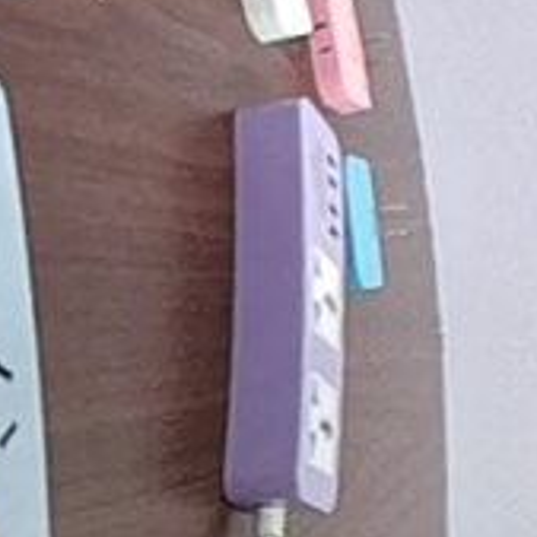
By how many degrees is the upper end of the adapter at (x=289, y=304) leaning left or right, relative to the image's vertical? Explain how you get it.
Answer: Ends: upper (x=288, y=100); lower (x=275, y=508)
Result: Right by 2 degrees.
